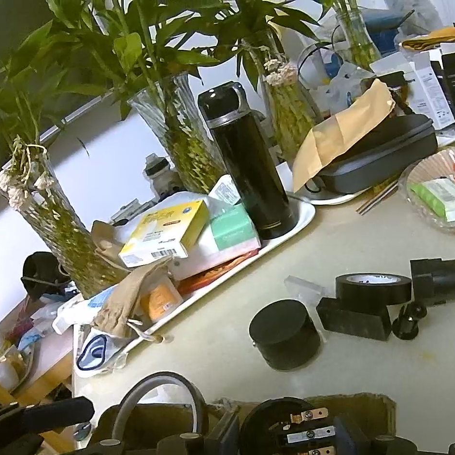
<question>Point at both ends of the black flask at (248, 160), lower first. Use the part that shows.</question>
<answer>(281, 235) and (215, 86)</answer>
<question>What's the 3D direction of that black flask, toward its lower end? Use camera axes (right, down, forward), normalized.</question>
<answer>[0.42, 0.84, 0.35]</answer>
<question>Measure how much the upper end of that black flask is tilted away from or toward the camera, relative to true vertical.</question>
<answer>away by 1 deg</answer>
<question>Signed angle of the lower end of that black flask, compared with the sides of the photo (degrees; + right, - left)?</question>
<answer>24</answer>
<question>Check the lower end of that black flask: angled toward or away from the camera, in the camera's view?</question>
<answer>away</answer>
